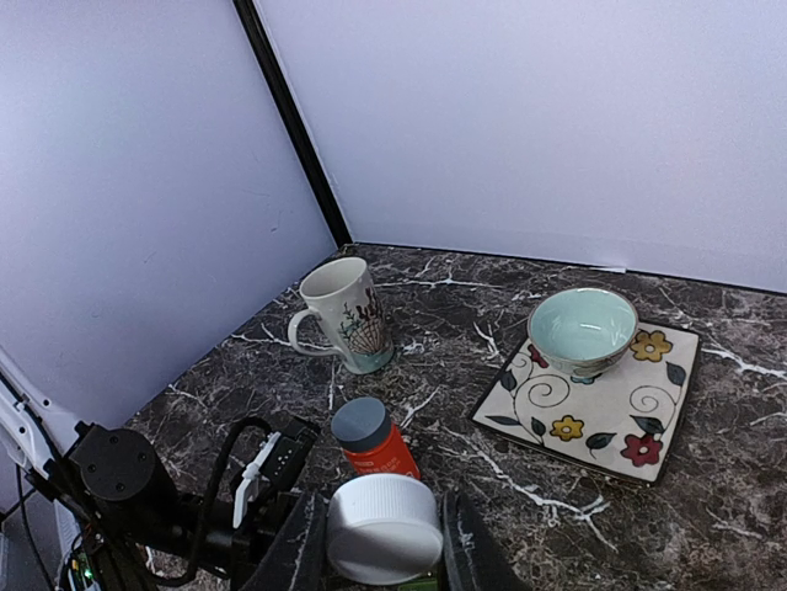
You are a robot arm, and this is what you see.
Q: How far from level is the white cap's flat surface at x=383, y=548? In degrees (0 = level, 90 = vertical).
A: 76 degrees
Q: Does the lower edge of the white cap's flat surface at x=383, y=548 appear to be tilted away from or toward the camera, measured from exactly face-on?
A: away
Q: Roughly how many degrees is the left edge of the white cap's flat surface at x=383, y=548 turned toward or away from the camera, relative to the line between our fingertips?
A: 3 degrees toward
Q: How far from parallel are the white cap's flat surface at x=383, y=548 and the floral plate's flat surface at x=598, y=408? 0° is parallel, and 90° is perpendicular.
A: 77 degrees
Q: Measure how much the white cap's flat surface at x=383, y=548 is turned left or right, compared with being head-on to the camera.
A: 4 degrees right
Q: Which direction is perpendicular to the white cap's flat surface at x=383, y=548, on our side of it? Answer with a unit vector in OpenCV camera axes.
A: (0.07, 0.27, -0.96)
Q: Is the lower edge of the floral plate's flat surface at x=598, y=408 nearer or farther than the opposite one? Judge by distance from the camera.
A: nearer
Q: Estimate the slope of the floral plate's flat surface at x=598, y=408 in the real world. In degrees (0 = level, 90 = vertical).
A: 1 degree
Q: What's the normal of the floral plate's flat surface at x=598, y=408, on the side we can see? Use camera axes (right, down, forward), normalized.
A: (-0.32, -0.81, -0.49)
